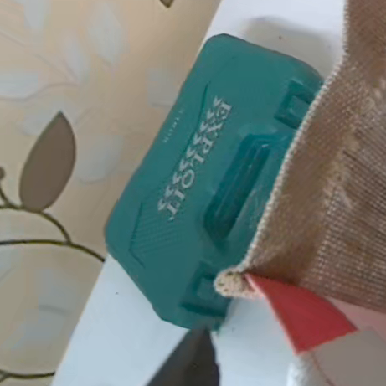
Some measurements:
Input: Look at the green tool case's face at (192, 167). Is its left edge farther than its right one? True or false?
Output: true
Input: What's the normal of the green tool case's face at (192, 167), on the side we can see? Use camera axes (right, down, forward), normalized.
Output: [-0.76, -0.32, -0.56]
